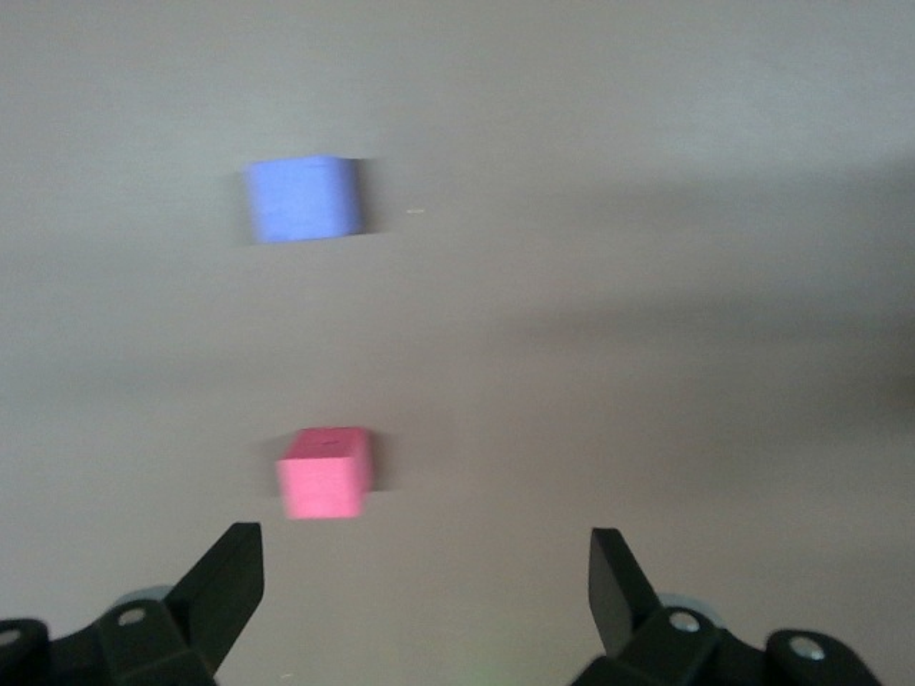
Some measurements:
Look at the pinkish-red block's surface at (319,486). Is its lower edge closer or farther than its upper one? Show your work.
Normal (right, down, forward): x=-0.03, y=0.28, z=-0.96
Result: farther
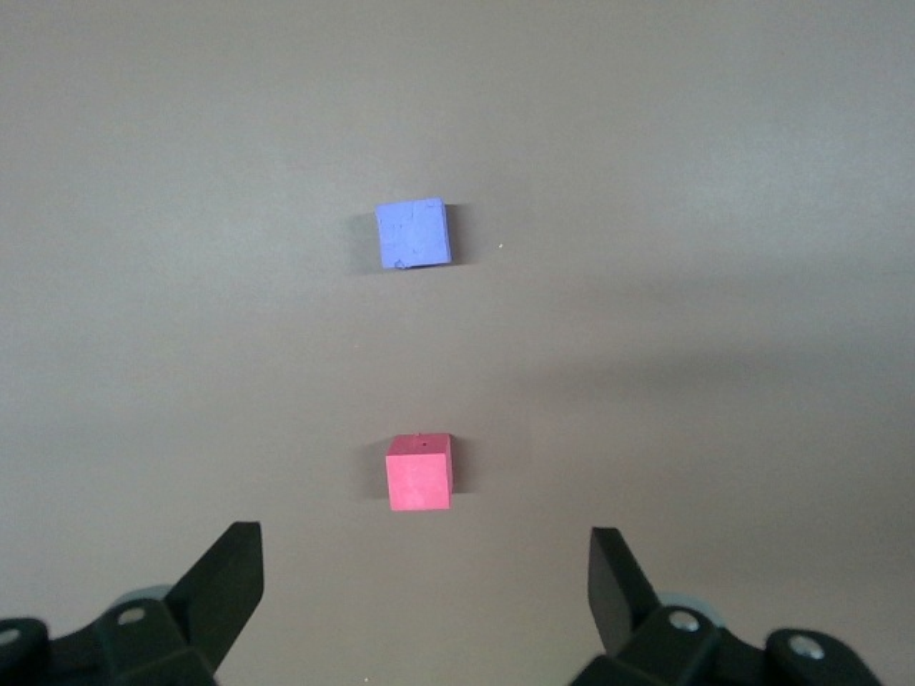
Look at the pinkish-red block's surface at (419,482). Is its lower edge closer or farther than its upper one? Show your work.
Normal (right, down, forward): x=-0.05, y=0.16, z=-0.99
Result: farther
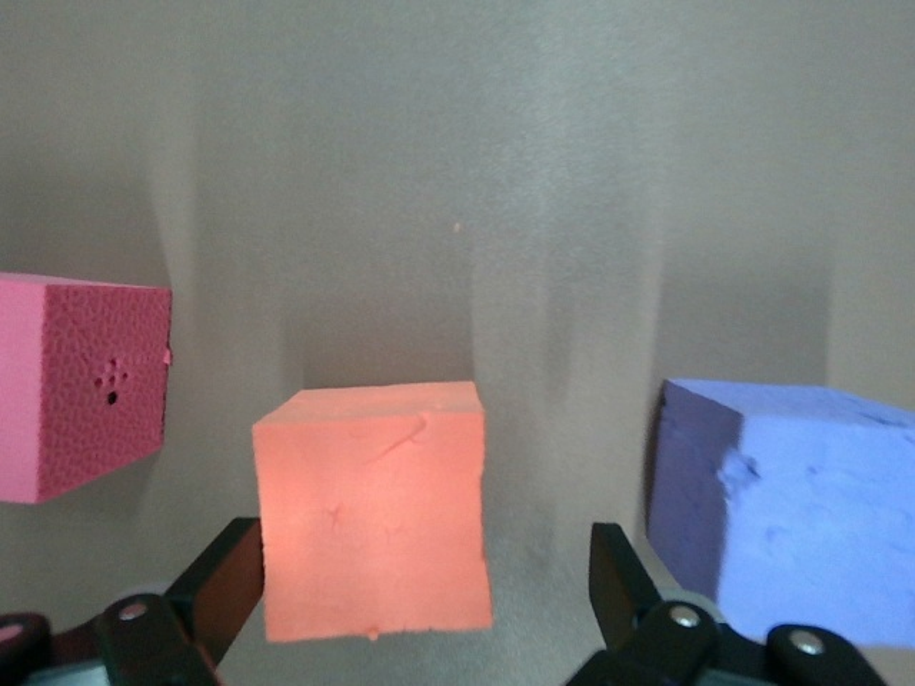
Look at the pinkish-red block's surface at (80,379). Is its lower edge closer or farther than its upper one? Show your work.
Normal (right, down, forward): x=0.99, y=0.12, z=-0.05
Result: farther
